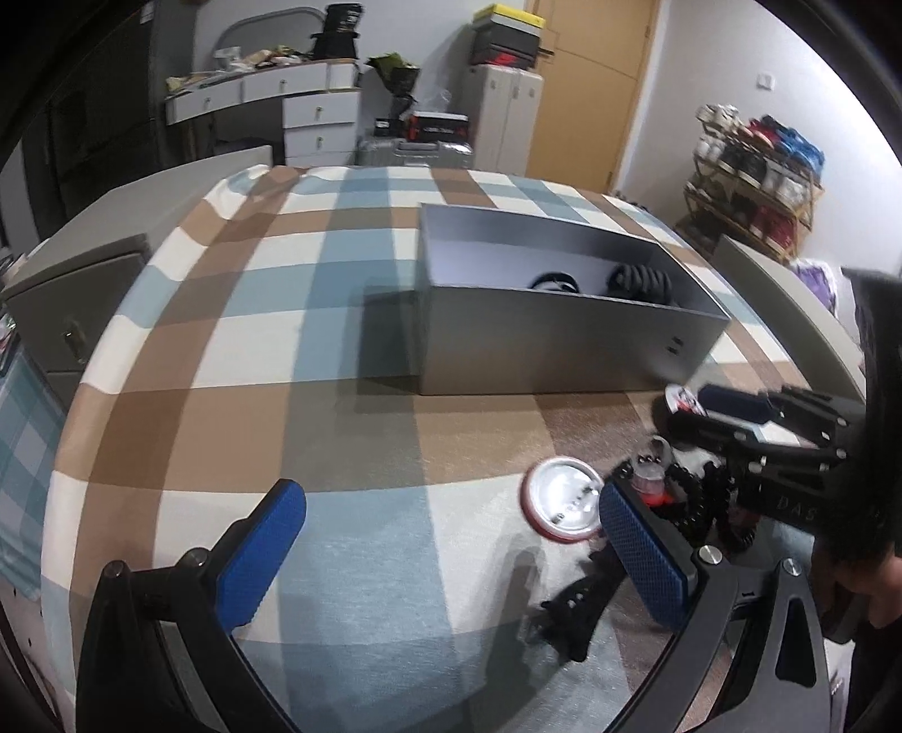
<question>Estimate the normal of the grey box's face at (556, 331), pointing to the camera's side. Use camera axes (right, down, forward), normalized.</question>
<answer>[0.11, 0.71, -0.69]</answer>
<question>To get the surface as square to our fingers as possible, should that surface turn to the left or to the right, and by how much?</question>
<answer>turn it to the left by 7 deg</answer>
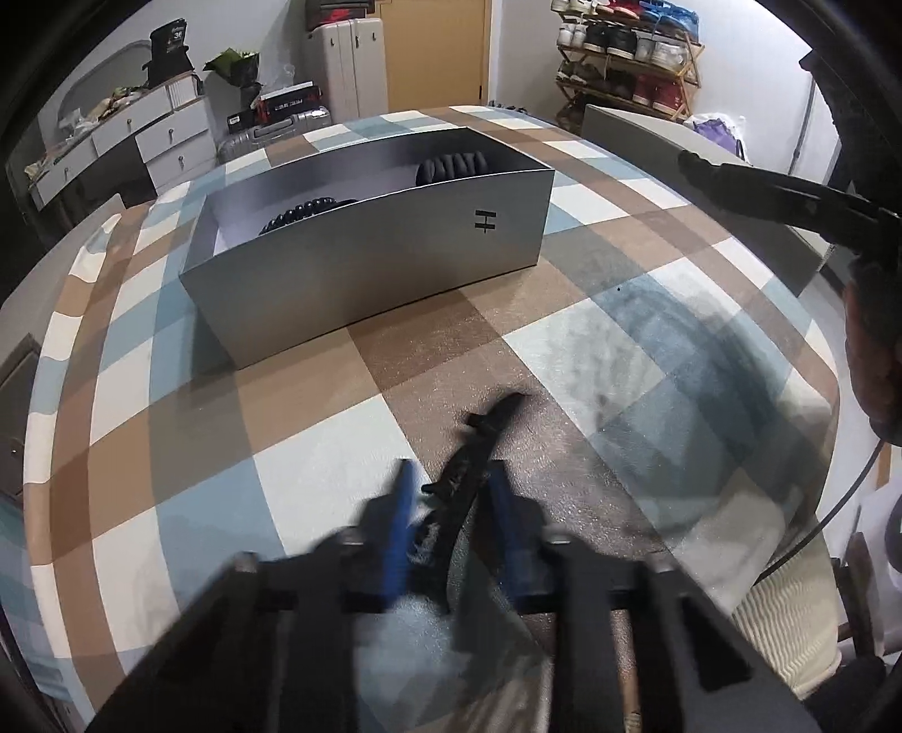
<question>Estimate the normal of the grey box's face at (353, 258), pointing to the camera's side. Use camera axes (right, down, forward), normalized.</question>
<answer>[0.45, 0.72, -0.53]</answer>
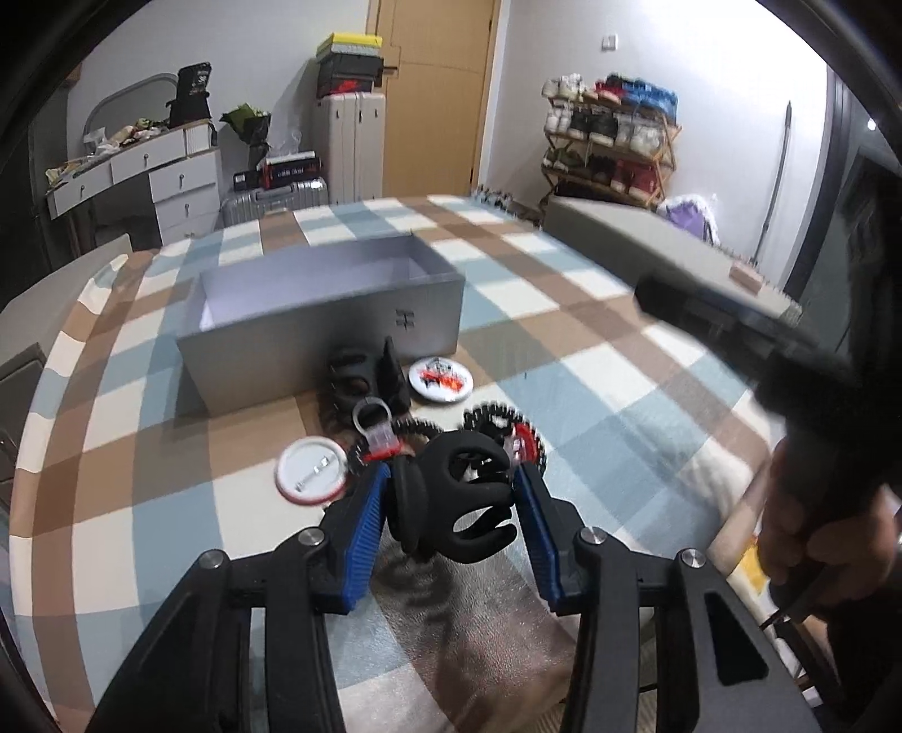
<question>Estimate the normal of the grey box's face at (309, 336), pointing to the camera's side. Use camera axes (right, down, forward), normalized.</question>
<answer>[0.44, 0.61, -0.66]</answer>
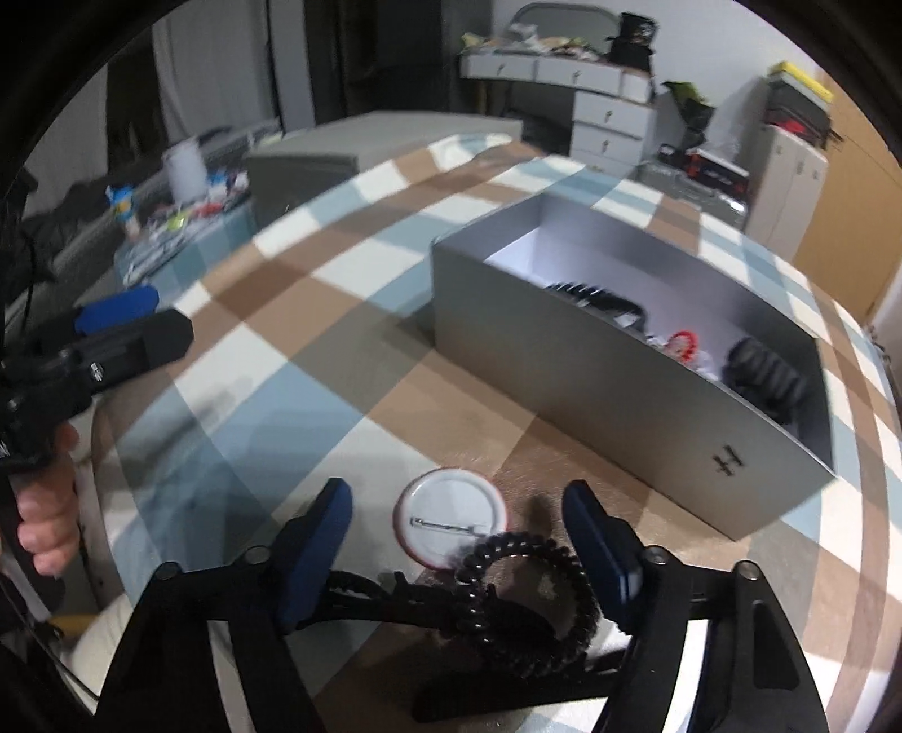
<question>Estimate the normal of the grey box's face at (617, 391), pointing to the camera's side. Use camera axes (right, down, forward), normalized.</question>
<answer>[-0.64, 0.57, -0.52]</answer>
